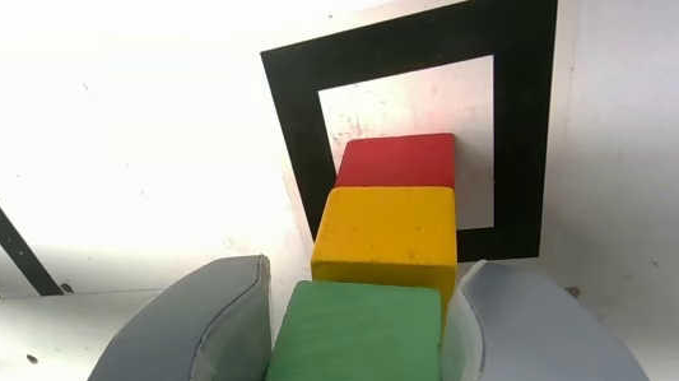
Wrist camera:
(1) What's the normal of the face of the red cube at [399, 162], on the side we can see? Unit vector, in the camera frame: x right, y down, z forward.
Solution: x=-0.10, y=-0.86, z=-0.51
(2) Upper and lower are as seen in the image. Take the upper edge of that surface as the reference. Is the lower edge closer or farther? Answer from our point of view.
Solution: closer
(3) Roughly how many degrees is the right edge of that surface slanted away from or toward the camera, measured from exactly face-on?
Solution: toward by 5 degrees
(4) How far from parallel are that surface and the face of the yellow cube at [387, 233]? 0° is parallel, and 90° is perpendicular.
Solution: 3 degrees
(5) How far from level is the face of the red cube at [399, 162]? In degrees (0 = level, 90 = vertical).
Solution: 90 degrees
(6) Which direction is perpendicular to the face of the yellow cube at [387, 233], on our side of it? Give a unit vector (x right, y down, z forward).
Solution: x=-0.08, y=-0.84, z=-0.54
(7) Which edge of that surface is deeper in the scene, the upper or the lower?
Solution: upper
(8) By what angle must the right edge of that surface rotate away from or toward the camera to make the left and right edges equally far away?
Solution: turn it away from the camera by 1 degree
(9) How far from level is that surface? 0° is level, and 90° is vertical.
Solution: 88 degrees
